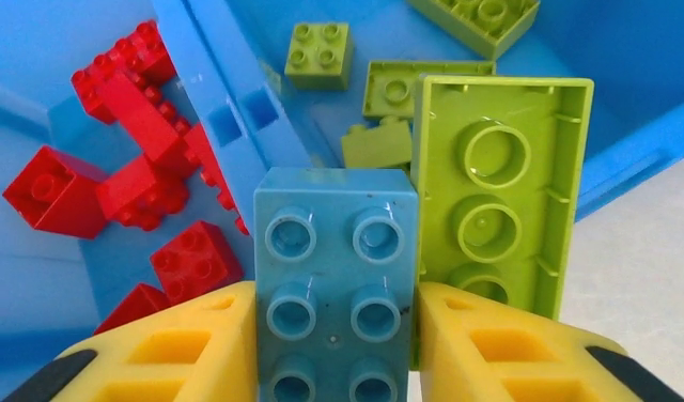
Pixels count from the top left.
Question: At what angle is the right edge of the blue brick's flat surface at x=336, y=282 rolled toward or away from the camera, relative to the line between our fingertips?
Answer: toward by 1 degree

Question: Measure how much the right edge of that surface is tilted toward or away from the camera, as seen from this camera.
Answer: toward by 1 degree

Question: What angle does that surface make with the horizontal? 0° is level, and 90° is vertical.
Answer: 30 degrees

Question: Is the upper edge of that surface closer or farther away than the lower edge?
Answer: closer

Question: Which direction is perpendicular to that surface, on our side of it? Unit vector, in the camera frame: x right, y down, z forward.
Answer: (-0.01, 0.27, -0.96)

